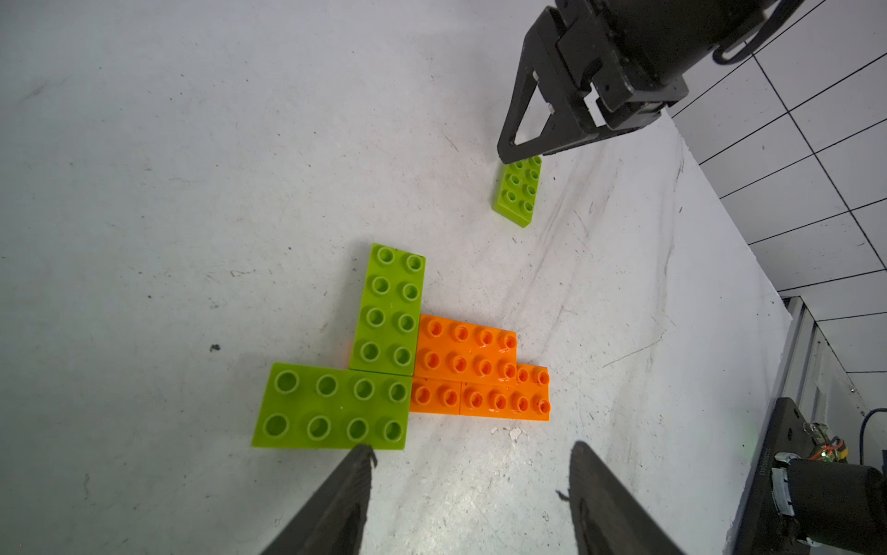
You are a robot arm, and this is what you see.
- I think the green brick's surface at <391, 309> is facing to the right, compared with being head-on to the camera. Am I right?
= yes
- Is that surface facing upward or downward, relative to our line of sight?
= upward
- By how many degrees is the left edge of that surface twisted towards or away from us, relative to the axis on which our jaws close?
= towards us by 24°
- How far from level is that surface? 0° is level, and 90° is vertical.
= 2°
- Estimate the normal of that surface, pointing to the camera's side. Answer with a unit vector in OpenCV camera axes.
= [0.38, -0.32, -0.87]
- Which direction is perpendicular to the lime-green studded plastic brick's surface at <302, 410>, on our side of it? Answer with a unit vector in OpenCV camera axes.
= [0.43, -0.29, -0.86]
